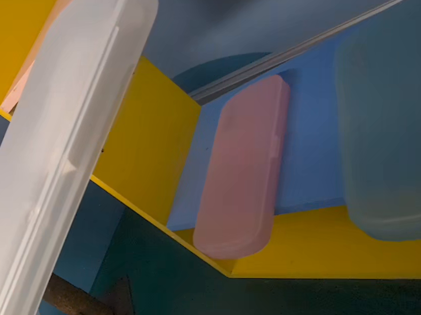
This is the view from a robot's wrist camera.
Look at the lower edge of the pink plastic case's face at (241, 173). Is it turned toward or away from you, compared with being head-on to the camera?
toward me
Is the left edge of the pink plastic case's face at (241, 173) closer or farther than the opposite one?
farther
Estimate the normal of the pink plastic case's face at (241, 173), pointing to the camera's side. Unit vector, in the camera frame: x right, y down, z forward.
(-0.60, -0.56, -0.57)
